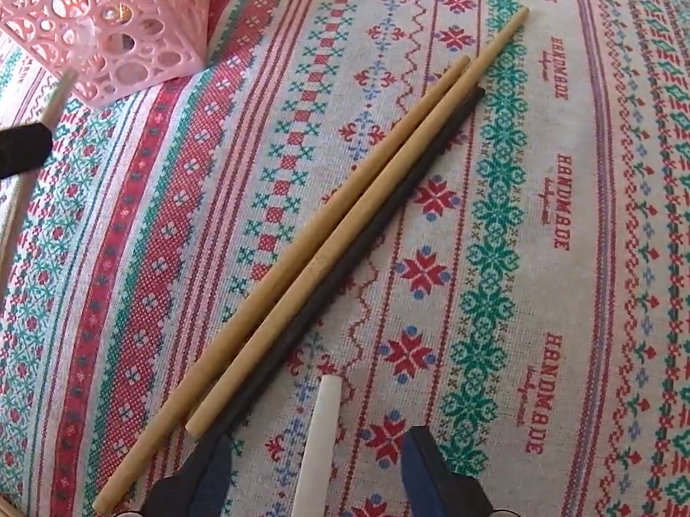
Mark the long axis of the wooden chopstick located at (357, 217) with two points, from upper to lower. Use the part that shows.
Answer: (527, 10) and (191, 434)
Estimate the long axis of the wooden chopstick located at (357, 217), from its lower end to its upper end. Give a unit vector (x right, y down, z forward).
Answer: x=0.60, y=-0.78, z=0.19
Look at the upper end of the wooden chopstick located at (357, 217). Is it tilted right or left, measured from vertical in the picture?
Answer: Right.
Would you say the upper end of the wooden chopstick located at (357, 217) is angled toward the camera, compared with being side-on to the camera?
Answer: Nope.
